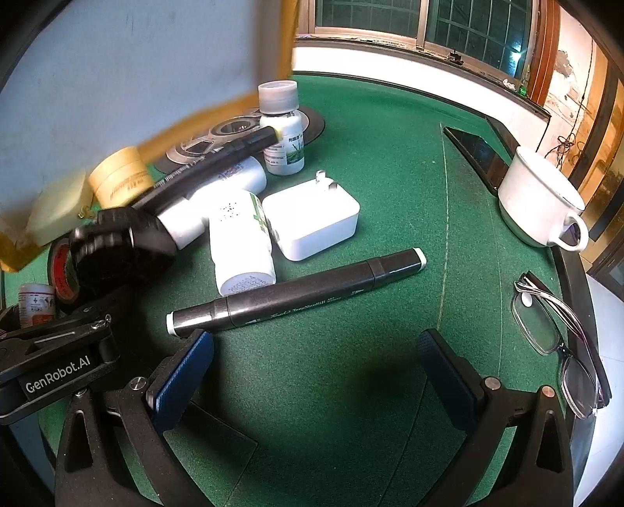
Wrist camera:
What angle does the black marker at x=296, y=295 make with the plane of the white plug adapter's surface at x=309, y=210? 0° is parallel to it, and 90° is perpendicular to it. 2 degrees.
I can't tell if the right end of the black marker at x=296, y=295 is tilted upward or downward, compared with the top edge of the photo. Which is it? Up.
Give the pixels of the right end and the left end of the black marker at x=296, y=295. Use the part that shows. x=426, y=259 and x=166, y=326
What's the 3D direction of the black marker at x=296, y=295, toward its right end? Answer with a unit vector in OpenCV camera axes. (0.96, -0.23, 0.16)
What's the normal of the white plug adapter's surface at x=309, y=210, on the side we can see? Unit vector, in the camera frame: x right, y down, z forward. (0.05, -0.54, -0.84)
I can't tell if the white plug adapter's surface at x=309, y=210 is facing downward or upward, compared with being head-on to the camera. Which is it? Up.
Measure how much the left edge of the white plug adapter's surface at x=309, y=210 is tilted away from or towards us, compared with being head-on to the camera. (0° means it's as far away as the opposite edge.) Towards by 3 degrees.
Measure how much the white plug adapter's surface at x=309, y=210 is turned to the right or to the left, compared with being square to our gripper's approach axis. Right by 5 degrees.
